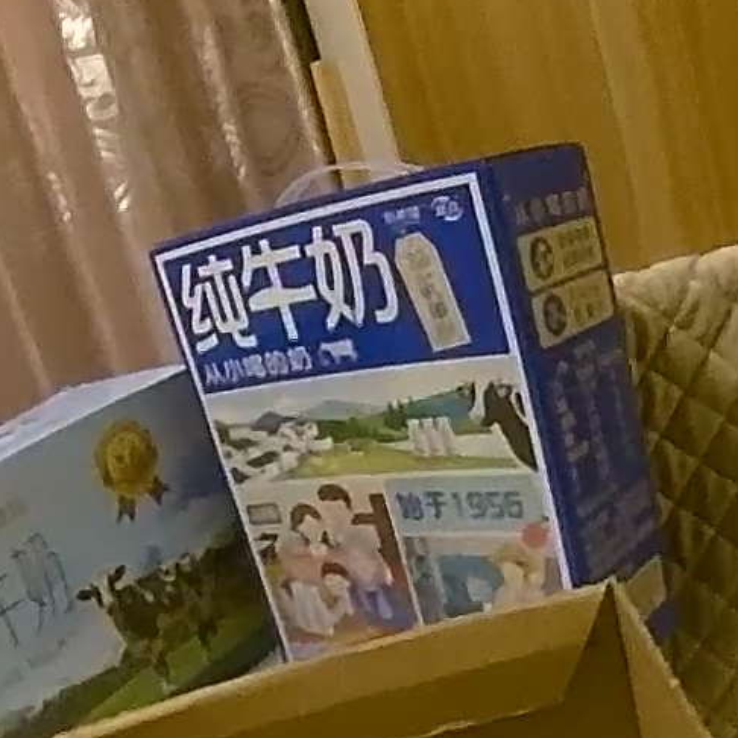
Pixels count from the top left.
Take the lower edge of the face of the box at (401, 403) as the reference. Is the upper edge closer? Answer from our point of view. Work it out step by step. Normal (right, down, forward): [-0.58, 0.29, -0.76]
Result: yes
